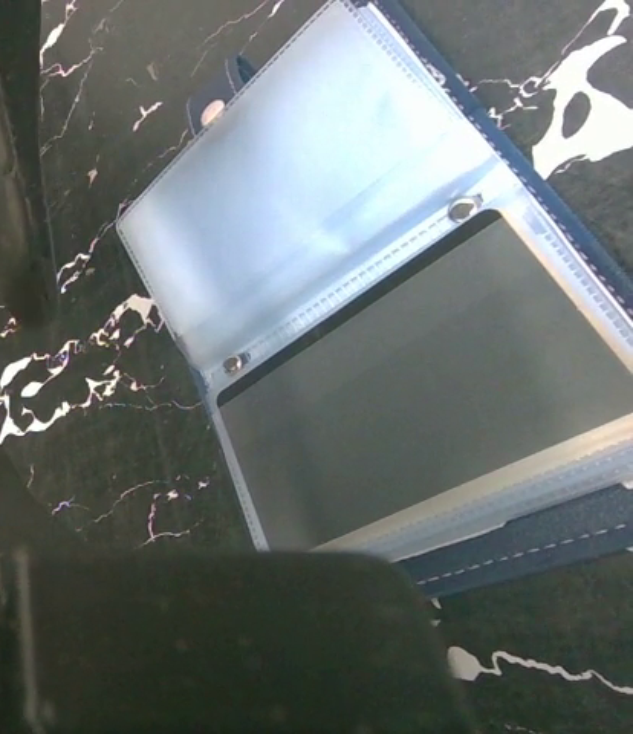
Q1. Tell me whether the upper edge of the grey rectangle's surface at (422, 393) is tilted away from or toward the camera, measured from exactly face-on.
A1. away from the camera

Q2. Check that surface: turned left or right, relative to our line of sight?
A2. left

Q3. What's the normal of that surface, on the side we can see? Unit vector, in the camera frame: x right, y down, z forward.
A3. [-0.53, -0.19, -0.83]

